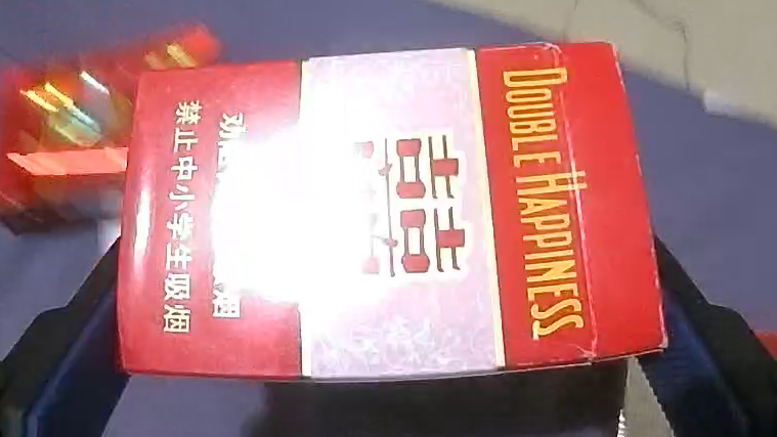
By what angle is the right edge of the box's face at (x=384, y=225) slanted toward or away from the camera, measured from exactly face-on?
toward the camera by 4°
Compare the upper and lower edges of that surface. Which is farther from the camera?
the upper edge
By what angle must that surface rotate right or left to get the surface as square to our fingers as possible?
turn it right by 5°
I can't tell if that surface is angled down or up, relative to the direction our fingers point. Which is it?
up
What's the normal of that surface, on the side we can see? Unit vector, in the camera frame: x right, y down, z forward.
(-0.07, -0.24, -0.97)
